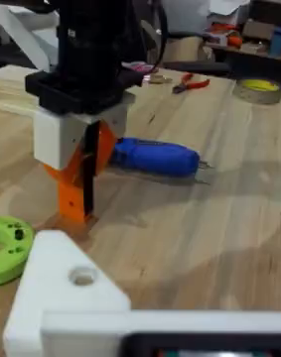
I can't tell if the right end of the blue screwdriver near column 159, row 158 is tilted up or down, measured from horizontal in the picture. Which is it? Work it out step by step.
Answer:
Ends: right column 208, row 166; left column 111, row 150
Result: Down
